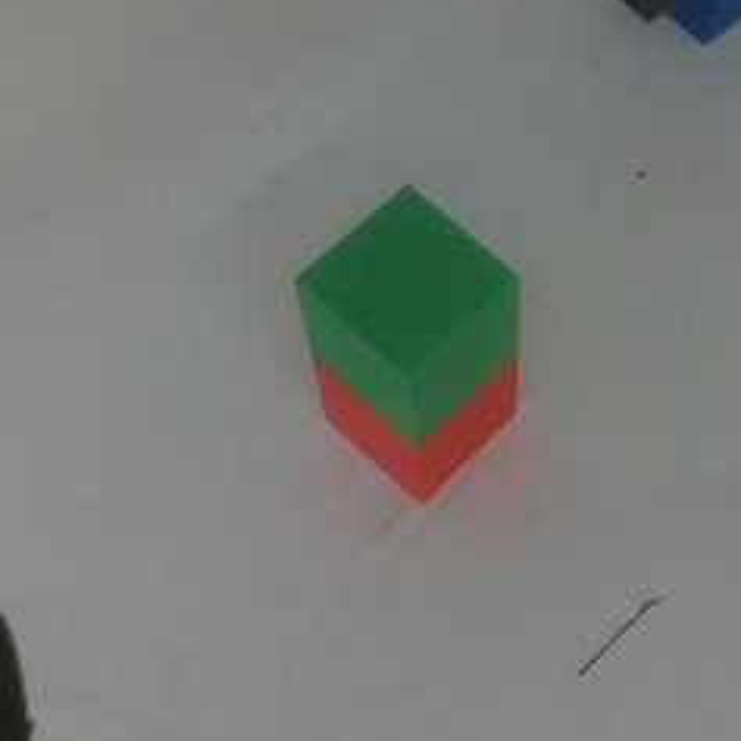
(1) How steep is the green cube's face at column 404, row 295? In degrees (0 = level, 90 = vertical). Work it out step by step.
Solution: Normal (right, down, forward): [-0.04, -0.43, -0.90]
Up: [-0.11, -0.50, -0.86]
Result: 6 degrees.
